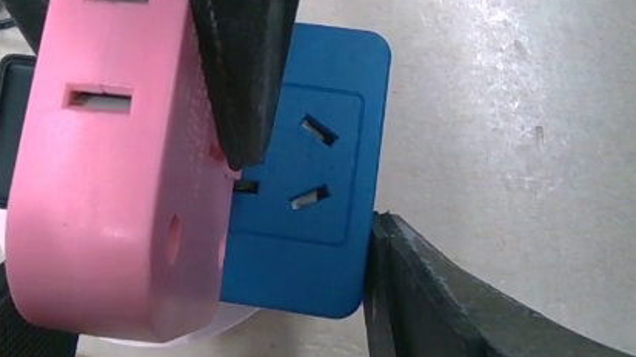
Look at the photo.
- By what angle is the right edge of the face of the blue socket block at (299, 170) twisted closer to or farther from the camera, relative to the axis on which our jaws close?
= Closer by 4 deg.
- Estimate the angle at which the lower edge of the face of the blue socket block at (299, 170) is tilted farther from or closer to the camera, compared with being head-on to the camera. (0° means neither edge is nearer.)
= Closer by 5 deg.
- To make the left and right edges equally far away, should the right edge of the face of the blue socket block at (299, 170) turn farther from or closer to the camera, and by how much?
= 0 deg.
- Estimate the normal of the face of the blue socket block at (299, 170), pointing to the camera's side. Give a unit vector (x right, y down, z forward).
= x=0.02, y=-0.08, z=-1.00
